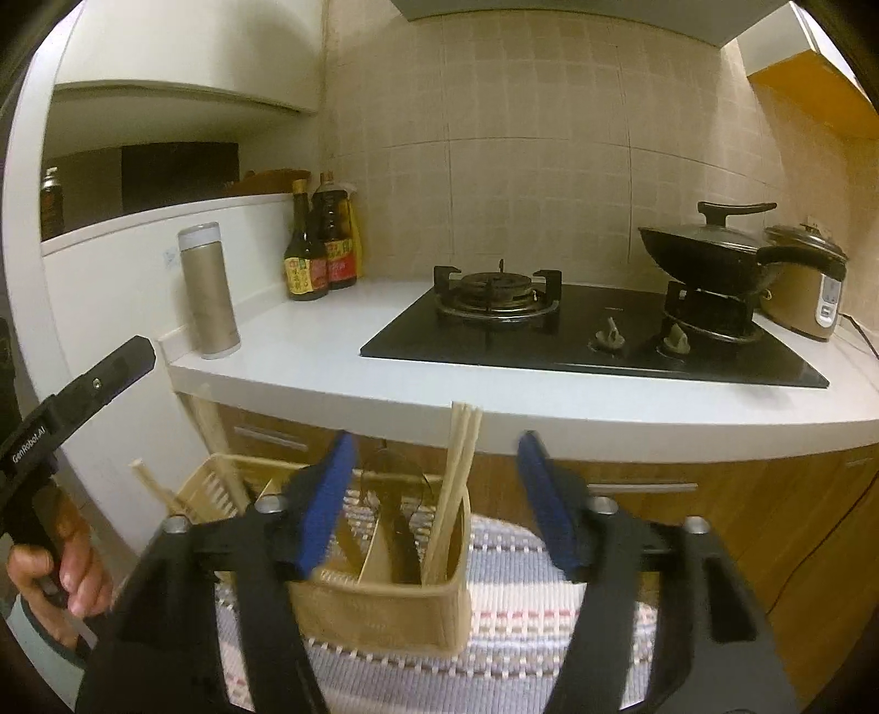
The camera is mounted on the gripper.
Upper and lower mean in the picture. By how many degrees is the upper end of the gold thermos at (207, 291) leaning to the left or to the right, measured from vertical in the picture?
11° left
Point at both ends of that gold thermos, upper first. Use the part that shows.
(197, 225) and (223, 356)
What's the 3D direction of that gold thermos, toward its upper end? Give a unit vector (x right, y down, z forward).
(-0.04, -0.91, -0.41)
